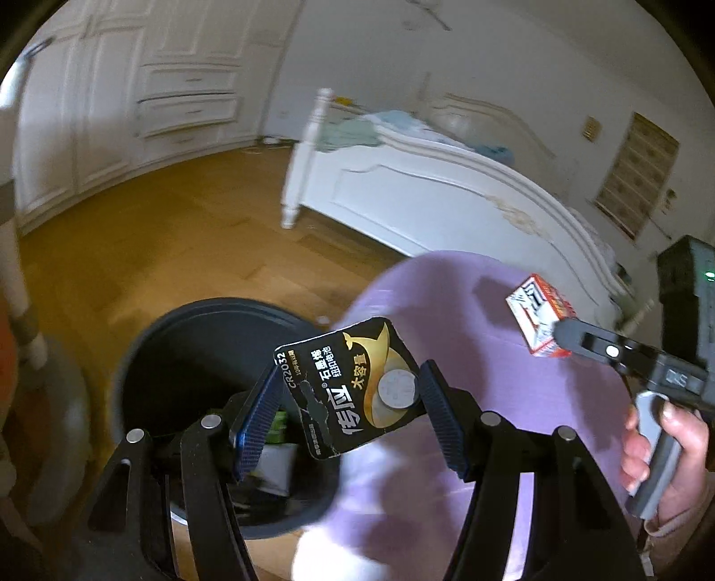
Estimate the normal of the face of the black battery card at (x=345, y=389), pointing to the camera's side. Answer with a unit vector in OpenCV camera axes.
(0.01, -0.58, -0.82)
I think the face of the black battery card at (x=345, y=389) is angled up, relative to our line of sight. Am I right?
yes
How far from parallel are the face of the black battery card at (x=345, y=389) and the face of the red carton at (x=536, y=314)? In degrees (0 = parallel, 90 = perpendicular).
64 degrees
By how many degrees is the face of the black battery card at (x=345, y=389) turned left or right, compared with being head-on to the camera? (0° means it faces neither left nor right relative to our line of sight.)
left by 2 degrees
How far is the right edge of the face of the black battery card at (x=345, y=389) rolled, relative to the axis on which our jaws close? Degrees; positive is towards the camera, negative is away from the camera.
2
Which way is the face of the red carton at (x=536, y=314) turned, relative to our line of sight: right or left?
left
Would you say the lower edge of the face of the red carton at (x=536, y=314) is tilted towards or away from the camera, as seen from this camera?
towards
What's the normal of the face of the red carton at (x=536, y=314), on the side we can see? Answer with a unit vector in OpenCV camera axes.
(-0.89, -0.21, -0.40)
